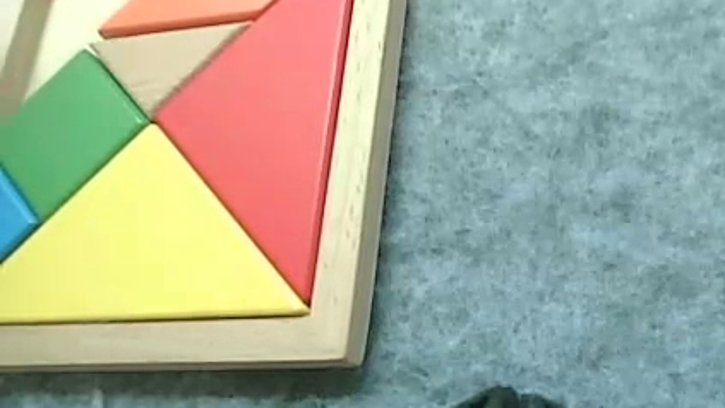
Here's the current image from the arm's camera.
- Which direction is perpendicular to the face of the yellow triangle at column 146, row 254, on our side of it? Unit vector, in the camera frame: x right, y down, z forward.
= [-0.43, -0.36, -0.83]
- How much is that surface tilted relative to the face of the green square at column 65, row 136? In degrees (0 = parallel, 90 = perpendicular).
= 0 degrees
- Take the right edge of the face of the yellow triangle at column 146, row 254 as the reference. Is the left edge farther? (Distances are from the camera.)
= yes
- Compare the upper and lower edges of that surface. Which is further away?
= upper
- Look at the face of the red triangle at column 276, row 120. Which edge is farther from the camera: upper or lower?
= upper
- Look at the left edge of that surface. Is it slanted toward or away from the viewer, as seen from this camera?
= away
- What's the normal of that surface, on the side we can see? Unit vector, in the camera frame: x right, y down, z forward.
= [-0.43, -0.37, -0.83]
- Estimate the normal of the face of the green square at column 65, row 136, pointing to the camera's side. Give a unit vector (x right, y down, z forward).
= [-0.43, -0.37, -0.83]
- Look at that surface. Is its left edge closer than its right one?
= no
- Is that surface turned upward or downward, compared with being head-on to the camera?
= up
